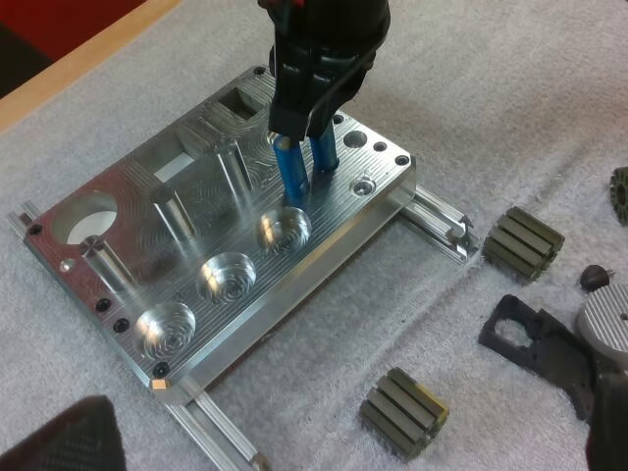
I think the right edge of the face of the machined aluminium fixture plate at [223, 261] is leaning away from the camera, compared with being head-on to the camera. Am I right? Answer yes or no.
No
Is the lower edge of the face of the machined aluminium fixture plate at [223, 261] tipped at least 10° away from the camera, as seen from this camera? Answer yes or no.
No
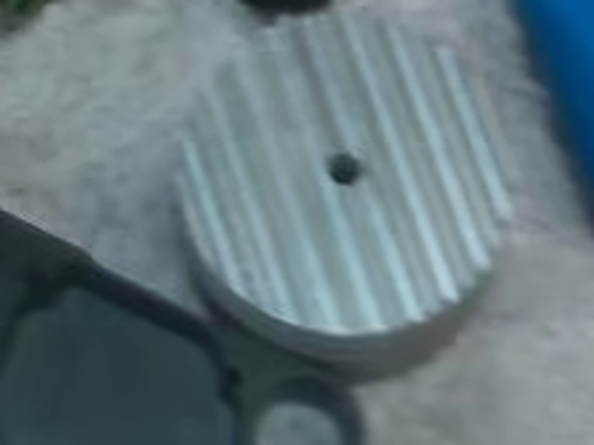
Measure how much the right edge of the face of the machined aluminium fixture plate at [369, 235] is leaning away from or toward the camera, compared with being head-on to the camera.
Toward the camera by 1°
